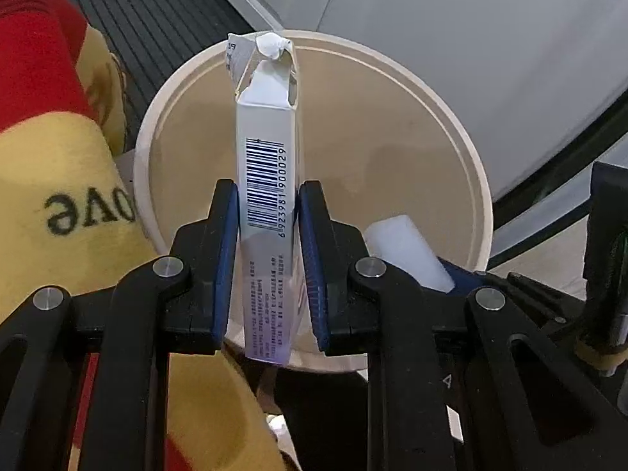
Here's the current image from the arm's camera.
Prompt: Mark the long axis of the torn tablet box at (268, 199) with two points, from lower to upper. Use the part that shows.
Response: (271, 364) and (265, 32)

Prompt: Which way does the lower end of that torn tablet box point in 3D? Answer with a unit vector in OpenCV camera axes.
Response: (-0.01, 0.91, 0.40)

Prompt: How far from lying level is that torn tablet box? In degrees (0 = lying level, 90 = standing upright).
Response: 42°.

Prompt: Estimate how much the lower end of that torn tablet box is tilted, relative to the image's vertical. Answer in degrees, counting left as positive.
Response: -1

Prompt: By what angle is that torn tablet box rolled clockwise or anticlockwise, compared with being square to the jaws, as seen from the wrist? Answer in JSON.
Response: {"direction": "anticlockwise", "degrees": 2}

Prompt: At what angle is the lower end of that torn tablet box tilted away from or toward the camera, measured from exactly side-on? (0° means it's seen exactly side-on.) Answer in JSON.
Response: {"direction": "away", "degrees": 22}

